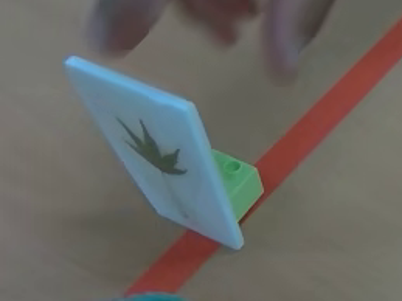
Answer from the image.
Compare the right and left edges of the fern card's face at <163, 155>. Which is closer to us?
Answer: The right edge
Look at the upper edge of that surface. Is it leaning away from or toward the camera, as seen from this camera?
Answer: Toward the camera
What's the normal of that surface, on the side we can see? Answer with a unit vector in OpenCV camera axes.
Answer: [-0.59, 0.69, -0.42]
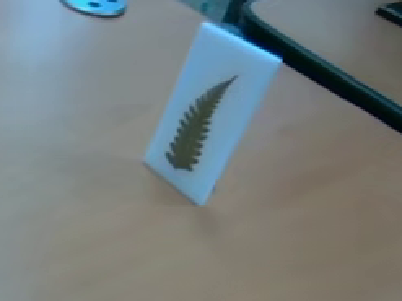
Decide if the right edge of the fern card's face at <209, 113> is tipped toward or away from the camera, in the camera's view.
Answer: Toward the camera
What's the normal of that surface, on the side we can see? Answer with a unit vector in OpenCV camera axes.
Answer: [-0.48, 0.02, -0.88]
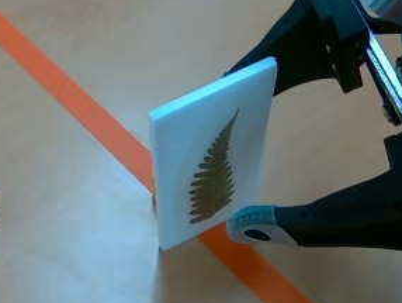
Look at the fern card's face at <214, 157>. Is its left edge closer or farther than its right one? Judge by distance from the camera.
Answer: Closer
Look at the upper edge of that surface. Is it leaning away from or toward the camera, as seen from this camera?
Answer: Toward the camera
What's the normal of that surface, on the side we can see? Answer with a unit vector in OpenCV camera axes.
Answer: [0.49, 0.65, -0.58]
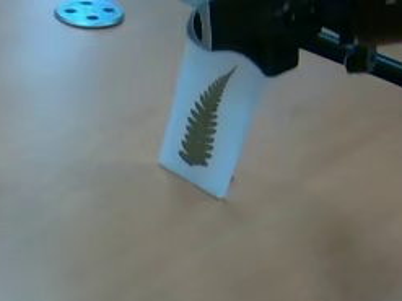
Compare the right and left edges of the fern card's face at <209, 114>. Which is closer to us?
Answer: The right edge
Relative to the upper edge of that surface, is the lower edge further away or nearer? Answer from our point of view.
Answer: Further away
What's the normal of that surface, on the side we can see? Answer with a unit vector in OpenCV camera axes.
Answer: [-0.55, 0.24, -0.80]
